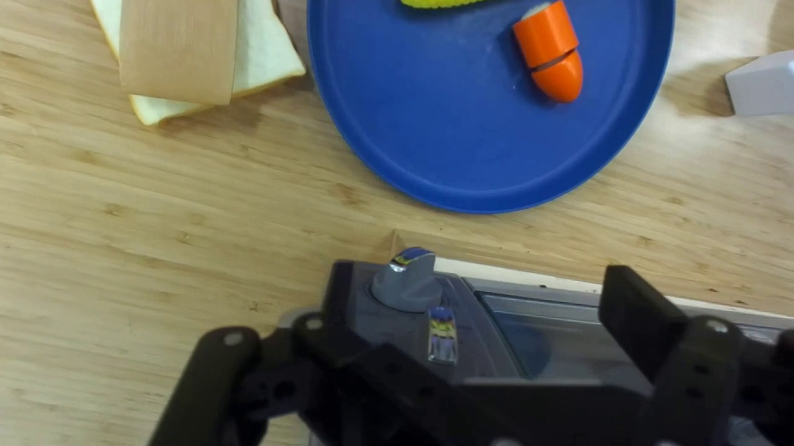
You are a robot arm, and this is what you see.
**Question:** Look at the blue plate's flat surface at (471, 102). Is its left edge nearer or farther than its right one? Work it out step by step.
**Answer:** Normal (right, down, forward): [0.13, 0.21, -0.97]
Result: nearer

